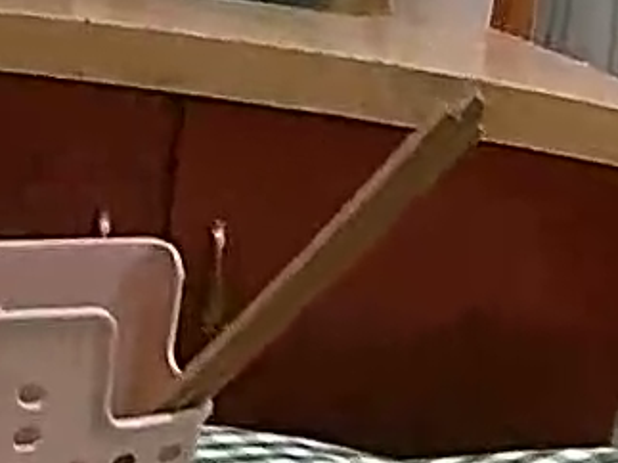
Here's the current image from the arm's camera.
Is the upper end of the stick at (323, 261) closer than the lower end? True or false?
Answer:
true
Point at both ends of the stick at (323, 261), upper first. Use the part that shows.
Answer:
(478, 99) and (161, 418)
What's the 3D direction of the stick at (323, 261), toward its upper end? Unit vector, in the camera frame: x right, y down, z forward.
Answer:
[0.67, -0.67, -0.33]
